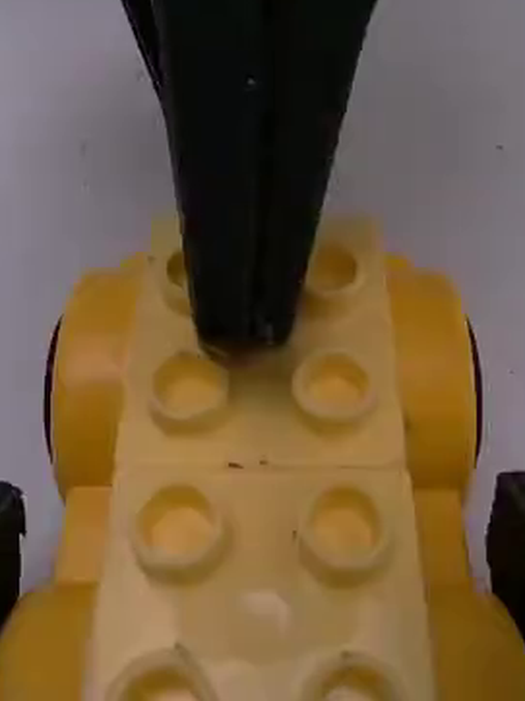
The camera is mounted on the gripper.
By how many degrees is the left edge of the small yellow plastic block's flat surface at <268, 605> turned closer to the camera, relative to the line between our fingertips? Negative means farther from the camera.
1
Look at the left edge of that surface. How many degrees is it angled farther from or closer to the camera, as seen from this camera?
Closer by 1 degree.
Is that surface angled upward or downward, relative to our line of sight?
Up.
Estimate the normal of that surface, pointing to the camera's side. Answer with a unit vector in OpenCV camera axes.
[0.01, -0.56, -0.83]
